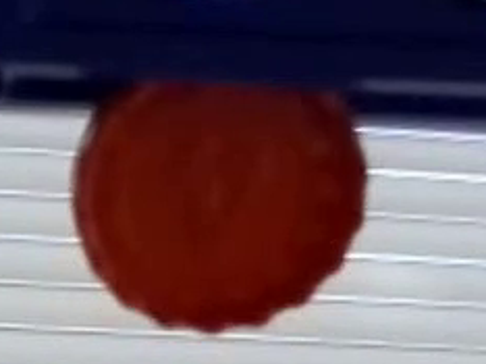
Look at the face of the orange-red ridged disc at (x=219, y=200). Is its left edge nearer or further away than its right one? nearer
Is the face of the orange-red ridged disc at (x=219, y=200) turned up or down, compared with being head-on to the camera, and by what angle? up by 4°
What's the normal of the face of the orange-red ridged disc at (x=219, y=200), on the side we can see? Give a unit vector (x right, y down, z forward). [0.27, -0.08, -0.96]
